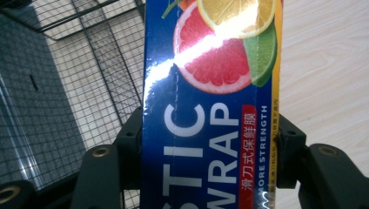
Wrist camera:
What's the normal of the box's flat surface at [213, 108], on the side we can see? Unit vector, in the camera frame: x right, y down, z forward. [-0.08, 0.00, -1.00]
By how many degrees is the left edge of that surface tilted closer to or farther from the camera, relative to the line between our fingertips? farther from the camera by 4°
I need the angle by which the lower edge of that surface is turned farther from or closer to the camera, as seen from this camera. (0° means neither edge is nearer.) farther from the camera by 1°
